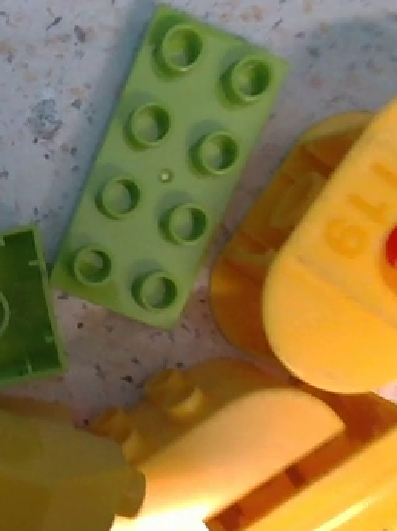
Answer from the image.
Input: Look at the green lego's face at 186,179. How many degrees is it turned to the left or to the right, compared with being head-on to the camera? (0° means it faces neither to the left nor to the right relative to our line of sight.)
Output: To the right by 16 degrees
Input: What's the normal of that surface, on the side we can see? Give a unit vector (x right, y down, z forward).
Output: x=0.29, y=0.04, z=-0.95
